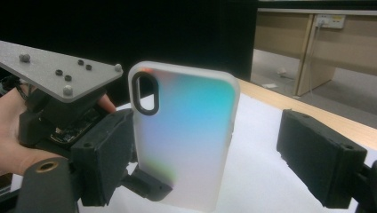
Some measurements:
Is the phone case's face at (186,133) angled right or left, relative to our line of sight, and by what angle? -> 14° left
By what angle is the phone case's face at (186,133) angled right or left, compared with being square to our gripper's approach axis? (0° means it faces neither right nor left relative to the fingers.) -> 11° left
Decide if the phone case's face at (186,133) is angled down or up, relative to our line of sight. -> Down
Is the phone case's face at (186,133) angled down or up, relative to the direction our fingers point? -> Down
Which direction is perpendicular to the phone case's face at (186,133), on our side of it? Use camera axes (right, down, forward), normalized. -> (-0.18, 0.48, -0.86)
